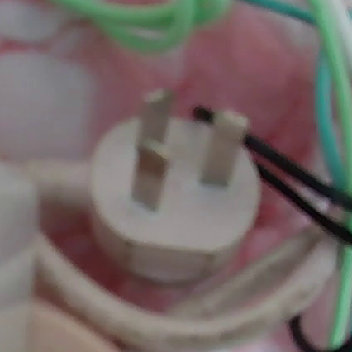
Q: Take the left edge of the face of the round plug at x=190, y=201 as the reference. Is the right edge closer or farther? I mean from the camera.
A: farther
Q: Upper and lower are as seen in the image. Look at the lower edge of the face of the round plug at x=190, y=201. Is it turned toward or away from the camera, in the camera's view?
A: toward the camera
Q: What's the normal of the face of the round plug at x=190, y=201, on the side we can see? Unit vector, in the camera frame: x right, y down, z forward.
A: (0.17, -0.47, -0.87)
